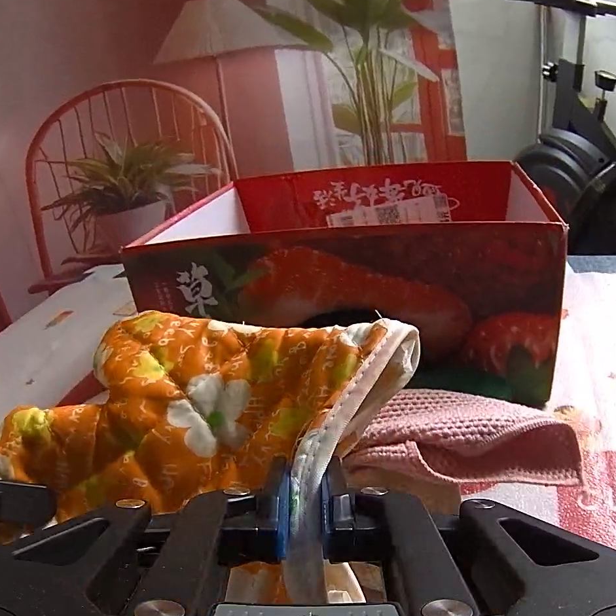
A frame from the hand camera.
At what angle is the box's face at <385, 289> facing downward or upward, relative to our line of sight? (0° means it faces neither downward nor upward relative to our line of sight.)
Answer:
down by 24 deg
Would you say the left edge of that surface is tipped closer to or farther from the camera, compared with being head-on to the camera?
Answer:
farther
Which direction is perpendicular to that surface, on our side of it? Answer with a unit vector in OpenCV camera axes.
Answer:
(-0.27, 0.44, -0.86)
